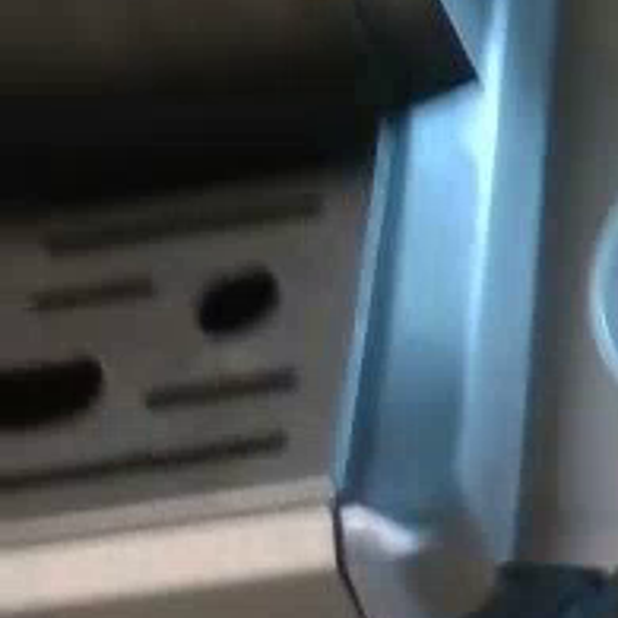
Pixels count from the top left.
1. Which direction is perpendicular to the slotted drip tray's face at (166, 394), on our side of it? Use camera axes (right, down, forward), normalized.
[-0.38, -0.56, -0.73]
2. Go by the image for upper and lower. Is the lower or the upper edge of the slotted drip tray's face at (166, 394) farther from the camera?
upper
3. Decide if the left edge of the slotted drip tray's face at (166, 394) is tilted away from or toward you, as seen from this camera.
away
